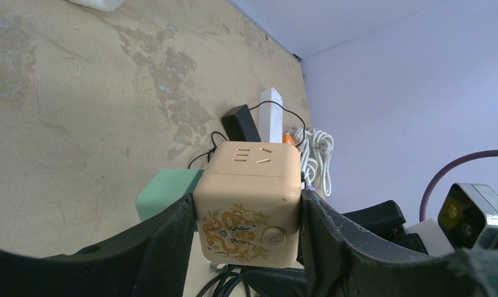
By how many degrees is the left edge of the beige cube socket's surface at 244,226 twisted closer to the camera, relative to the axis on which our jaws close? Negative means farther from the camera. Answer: -5
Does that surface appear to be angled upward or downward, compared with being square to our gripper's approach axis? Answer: Up.
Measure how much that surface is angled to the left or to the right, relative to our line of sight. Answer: 11 deg left.
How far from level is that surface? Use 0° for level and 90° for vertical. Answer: 74 deg.
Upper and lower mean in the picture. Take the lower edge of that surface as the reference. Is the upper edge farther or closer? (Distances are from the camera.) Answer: Closer.
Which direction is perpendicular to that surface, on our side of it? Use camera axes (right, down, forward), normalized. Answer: x=-0.14, y=0.43, z=-0.89
